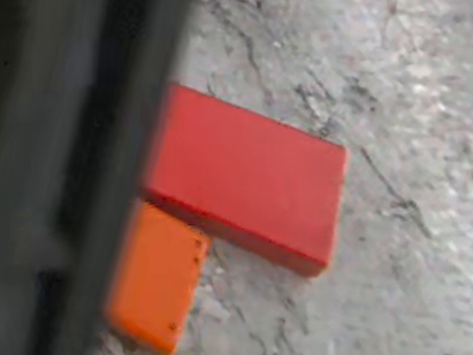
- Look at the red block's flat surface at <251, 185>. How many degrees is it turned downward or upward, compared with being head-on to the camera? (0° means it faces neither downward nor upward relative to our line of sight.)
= up by 11°
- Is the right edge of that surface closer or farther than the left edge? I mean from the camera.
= farther
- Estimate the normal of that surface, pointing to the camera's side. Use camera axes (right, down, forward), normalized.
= [0.20, -0.20, -0.96]
